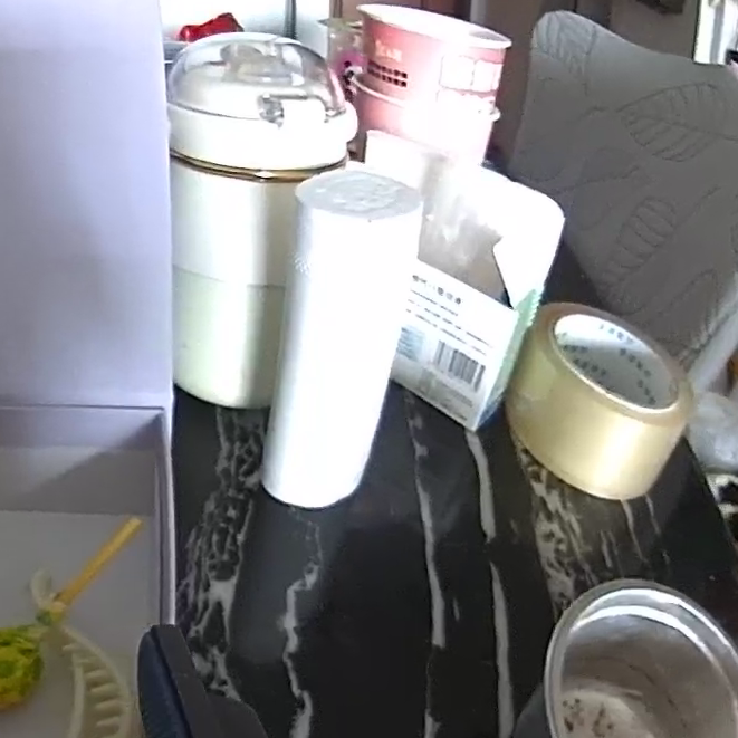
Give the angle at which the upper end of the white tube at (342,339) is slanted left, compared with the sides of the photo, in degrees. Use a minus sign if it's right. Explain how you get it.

Ends: upper (369,169); lower (303,507)
Result: -11

